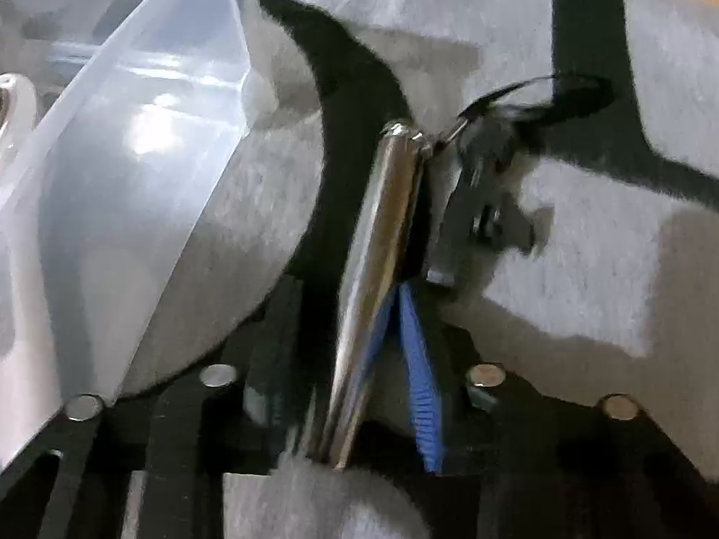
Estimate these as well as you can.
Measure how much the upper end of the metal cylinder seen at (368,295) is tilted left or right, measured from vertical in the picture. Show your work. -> Ends: upper (402,121); lower (330,466)
Result: right by 12 deg
